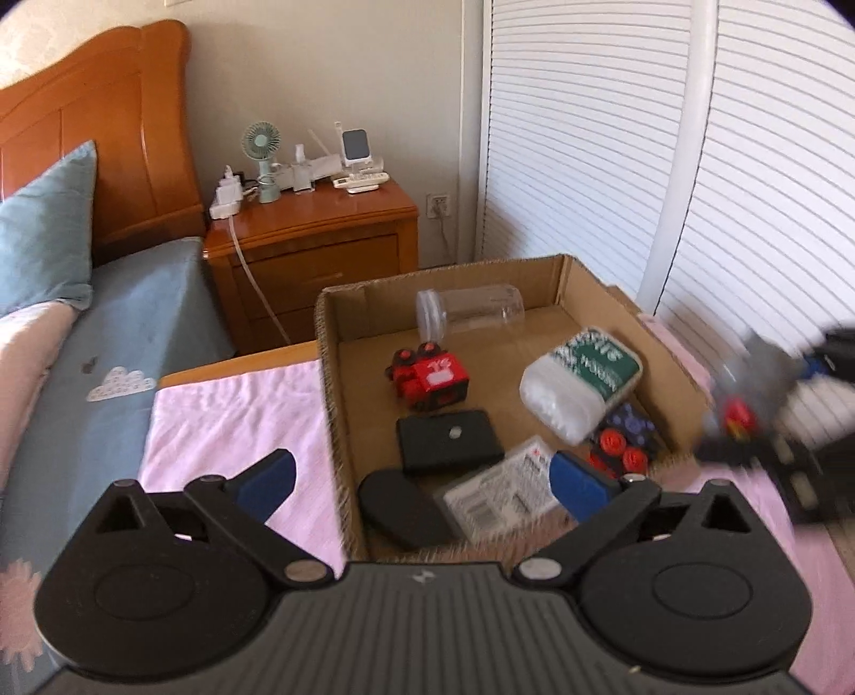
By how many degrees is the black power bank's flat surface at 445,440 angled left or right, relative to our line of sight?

left by 3°

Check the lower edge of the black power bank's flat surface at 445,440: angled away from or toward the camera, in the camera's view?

toward the camera

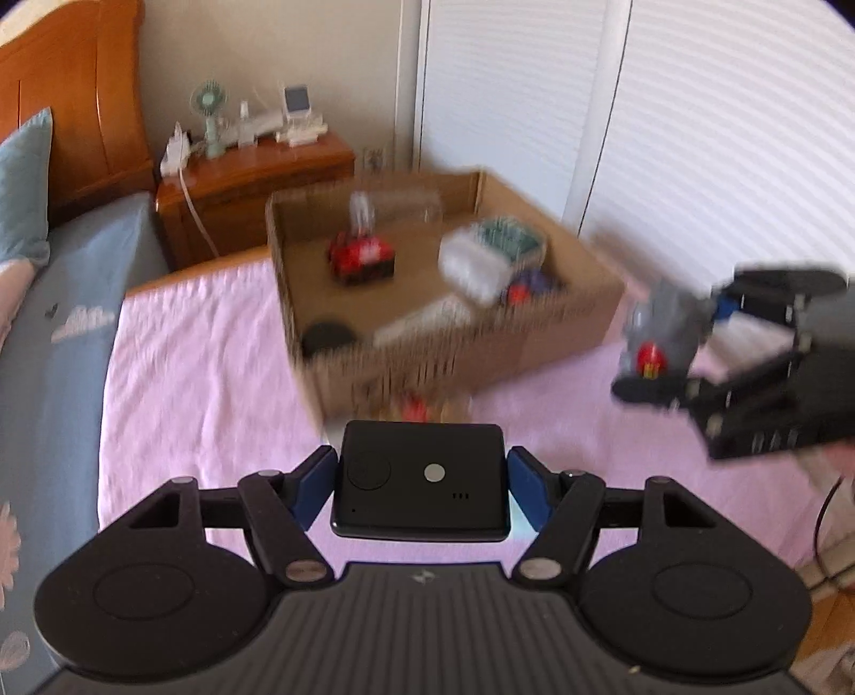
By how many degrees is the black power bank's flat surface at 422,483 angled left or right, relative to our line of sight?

left by 1°

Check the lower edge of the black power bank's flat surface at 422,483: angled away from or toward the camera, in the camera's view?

toward the camera

